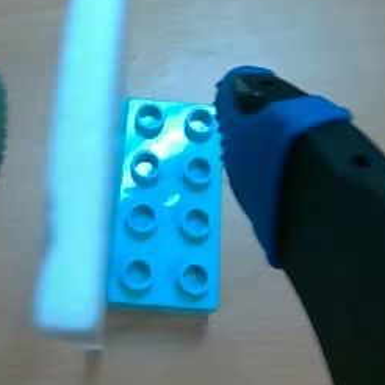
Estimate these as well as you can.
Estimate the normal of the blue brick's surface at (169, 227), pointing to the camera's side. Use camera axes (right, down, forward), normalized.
(0.14, -0.23, -0.96)
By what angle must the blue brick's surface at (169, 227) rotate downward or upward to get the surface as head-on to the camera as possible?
Turn it down by 10 deg
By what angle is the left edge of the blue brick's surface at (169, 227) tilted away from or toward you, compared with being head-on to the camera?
Toward by 6 deg
